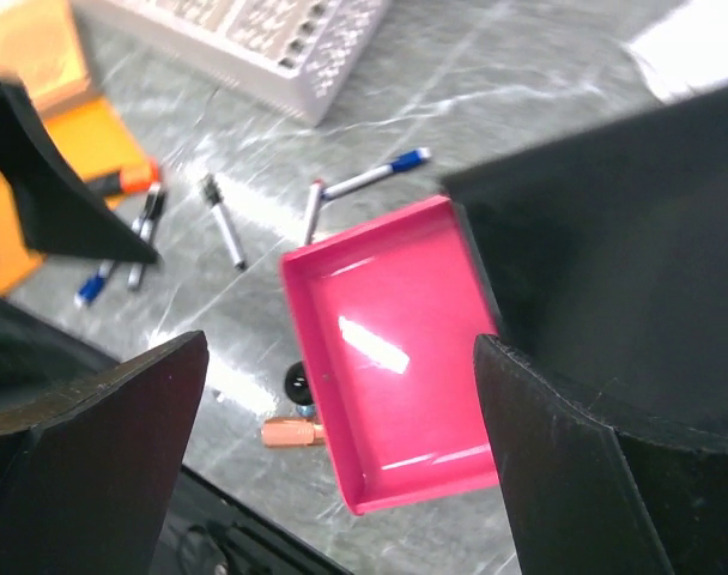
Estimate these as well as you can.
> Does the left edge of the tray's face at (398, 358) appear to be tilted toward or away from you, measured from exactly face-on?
away
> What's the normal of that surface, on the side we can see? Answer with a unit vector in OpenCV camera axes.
[-0.29, -0.07, -0.95]
